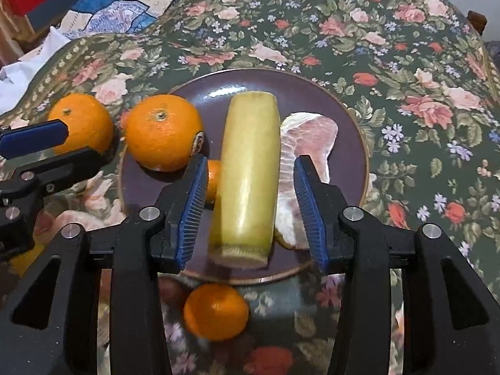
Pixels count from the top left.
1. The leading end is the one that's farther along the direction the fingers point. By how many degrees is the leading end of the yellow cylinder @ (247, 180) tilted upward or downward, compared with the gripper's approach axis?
39° up
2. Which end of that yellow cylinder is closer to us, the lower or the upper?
lower
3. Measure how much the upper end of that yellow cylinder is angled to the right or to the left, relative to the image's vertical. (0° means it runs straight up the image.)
5° right
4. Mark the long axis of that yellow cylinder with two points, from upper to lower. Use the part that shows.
(255, 90) and (239, 269)
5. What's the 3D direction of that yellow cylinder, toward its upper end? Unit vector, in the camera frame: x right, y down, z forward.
[0.08, -0.95, 0.30]
